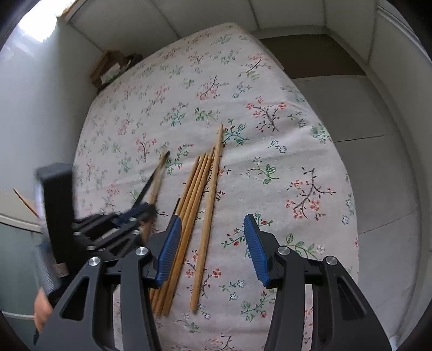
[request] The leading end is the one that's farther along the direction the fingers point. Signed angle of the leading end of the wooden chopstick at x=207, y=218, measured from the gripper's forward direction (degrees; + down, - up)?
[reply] -62
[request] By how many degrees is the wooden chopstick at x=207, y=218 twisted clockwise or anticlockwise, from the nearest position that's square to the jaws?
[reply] 10° clockwise.
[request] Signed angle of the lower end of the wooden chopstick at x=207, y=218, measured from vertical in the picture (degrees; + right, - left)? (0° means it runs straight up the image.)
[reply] -9
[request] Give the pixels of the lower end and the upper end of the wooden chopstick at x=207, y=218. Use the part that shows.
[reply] x=193, y=310 and x=222, y=124
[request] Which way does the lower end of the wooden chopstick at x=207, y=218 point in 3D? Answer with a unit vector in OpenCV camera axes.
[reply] x=-0.14, y=0.96, z=-0.25
